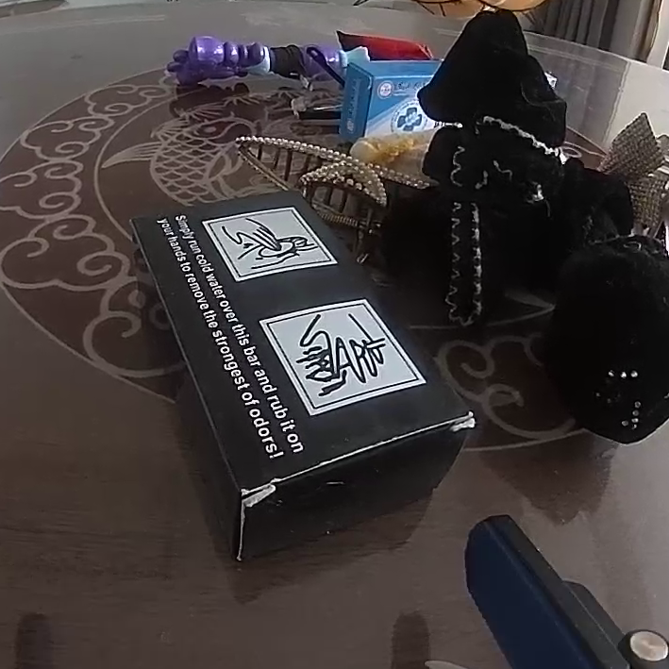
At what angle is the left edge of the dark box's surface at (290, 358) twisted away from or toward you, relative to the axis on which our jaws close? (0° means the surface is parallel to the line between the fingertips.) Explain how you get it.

Normal (right, down, forward): [0.13, -0.70, -0.70]
Line between the fingertips: [0.98, 0.01, 0.21]
Result: 1° away

